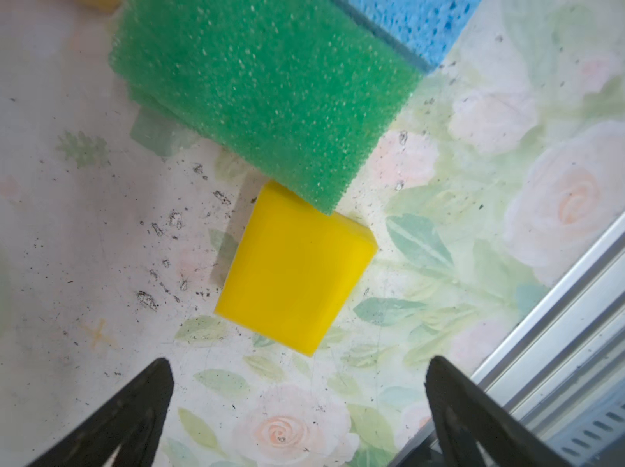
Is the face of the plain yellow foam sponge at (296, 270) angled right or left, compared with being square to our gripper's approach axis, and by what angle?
4° left
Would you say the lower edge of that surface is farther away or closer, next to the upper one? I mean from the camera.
Farther away
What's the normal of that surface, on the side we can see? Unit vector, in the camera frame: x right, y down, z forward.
x=-0.02, y=0.35, z=-0.94
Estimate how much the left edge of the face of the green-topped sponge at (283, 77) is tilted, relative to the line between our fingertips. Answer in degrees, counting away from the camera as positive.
5
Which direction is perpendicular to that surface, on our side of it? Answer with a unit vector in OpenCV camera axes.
x=-0.04, y=0.36, z=-0.93
